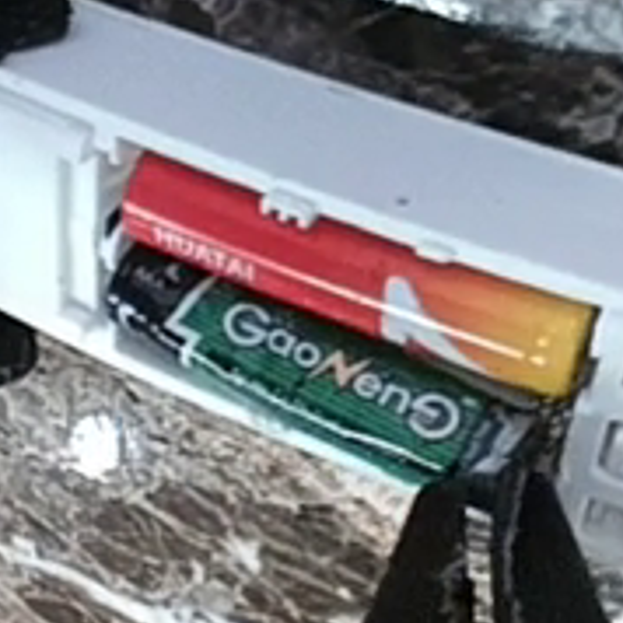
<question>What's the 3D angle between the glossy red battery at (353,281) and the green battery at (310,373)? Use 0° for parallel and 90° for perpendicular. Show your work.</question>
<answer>Ends: left (124,191); right (585,360)
Axis, right to left (right, down, forward): x=-0.88, y=-0.34, z=0.33
Other ends: right (512,464); left (112,273)
Other axis, left to right: x=0.85, y=0.39, z=-0.36
Result: 4 deg</answer>
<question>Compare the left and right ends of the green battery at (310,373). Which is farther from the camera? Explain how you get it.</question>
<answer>Ends: right (512,464); left (112,273)
Axis, left to right (right, down, forward): x=0.85, y=0.39, z=-0.36
Result: left</answer>
